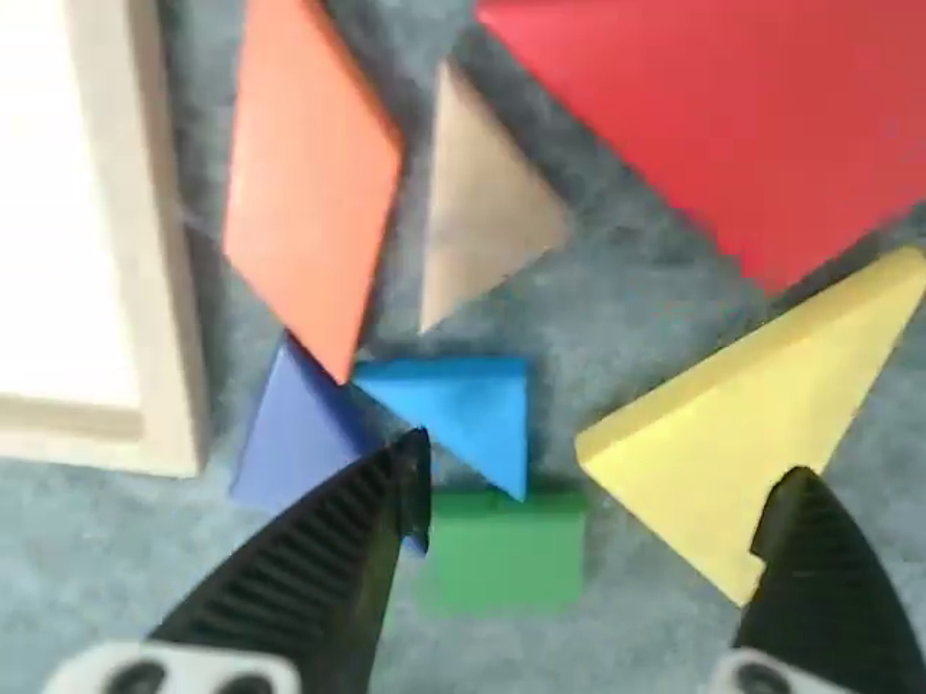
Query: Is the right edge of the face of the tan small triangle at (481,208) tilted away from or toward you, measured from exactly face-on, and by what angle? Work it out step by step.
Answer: Normal (right, down, forward): x=-0.09, y=0.59, z=-0.80
Result: toward me by 4°
